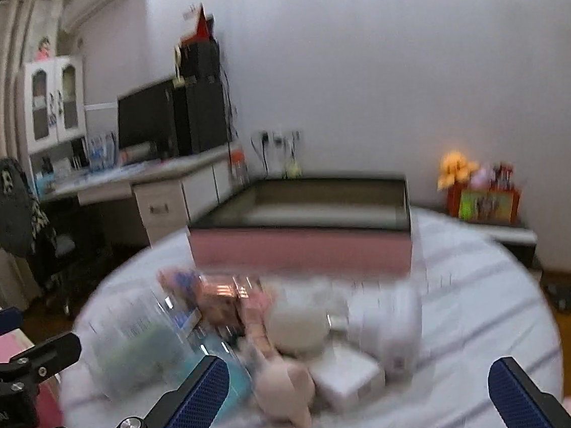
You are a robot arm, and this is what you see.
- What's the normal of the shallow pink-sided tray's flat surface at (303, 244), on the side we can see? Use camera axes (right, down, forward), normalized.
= [-0.33, 0.29, -0.90]
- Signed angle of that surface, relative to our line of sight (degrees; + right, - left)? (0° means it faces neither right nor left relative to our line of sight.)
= -17
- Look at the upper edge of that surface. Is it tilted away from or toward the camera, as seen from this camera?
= toward the camera
